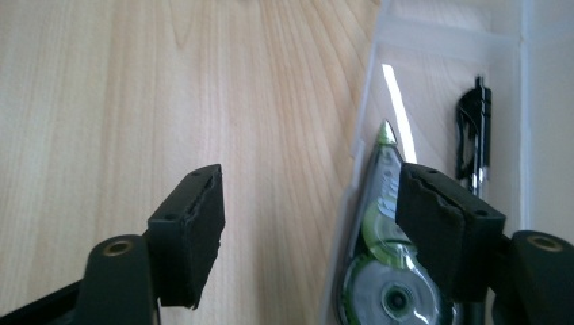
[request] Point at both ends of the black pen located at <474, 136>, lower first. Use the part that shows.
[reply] <471, 195> and <476, 76>
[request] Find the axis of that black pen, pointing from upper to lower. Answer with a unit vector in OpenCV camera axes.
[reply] x=-0.25, y=0.91, z=-0.32
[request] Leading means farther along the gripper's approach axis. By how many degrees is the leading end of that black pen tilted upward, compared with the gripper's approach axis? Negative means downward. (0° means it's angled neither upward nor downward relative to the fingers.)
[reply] 53
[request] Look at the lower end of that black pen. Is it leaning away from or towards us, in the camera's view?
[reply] towards
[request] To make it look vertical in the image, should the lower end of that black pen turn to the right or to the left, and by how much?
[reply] turn it 3 degrees right
